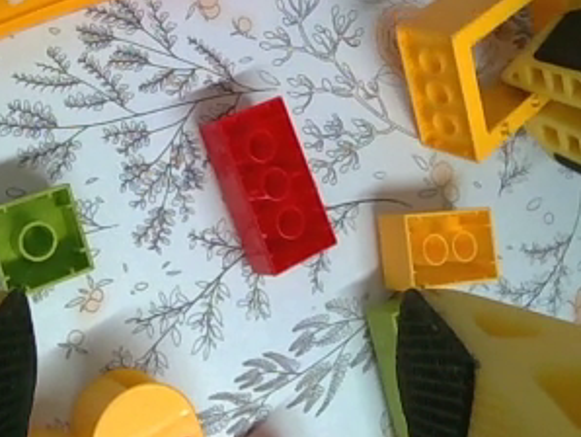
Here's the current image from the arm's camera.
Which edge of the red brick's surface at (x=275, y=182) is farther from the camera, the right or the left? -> The right edge
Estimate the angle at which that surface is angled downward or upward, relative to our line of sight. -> 0 degrees
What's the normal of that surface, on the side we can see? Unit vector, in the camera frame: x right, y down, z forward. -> (0.35, 0.05, -0.94)
